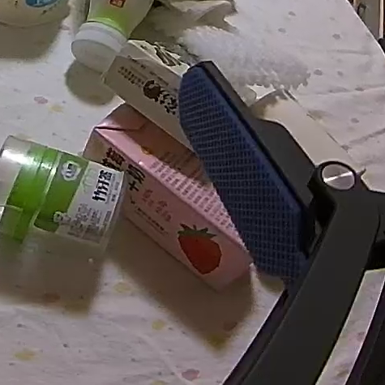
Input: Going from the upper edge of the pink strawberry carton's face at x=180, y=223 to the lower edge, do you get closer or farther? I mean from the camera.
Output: Farther
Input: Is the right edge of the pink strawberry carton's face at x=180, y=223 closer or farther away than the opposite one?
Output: Closer
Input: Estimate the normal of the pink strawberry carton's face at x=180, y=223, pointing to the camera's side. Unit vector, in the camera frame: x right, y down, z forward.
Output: x=-0.51, y=0.58, z=-0.63
